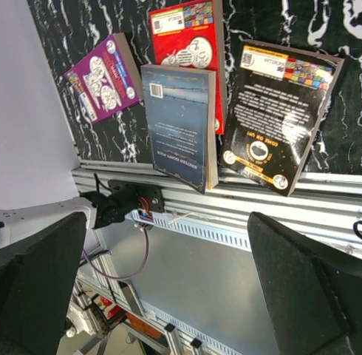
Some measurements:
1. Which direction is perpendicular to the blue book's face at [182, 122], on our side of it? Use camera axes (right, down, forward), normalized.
(-0.64, 0.43, -0.63)
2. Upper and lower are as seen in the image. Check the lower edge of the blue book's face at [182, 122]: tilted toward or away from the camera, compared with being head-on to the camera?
Away from the camera
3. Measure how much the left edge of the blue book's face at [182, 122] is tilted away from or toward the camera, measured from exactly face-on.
Away from the camera by 42°
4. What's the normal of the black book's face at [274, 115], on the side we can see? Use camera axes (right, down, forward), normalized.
(-0.66, 0.38, -0.65)
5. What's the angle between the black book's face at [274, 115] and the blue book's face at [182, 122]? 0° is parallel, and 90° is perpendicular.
3°
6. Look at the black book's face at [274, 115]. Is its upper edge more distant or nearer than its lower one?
Nearer
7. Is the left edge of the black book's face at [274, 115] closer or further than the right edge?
Further
